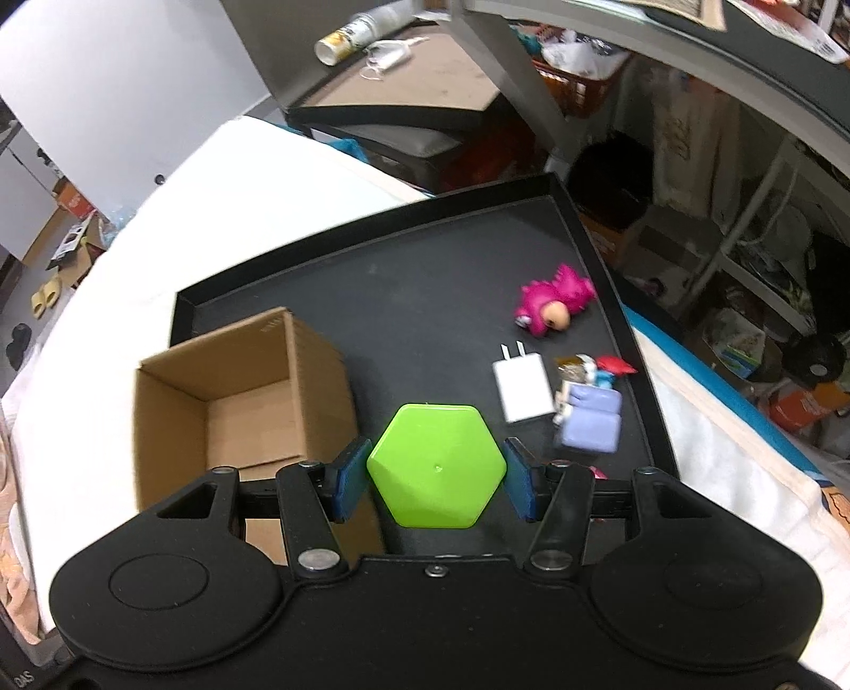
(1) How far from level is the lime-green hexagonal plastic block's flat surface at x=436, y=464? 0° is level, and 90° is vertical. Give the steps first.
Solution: Normal (right, down, forward): (-0.09, -0.20, -0.97)
Up: (-0.20, -0.39, -0.90)
Result: 13 degrees.
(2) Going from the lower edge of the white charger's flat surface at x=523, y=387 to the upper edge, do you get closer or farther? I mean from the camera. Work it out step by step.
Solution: Normal (right, down, forward): (-0.20, -0.37, -0.91)
Result: Farther.
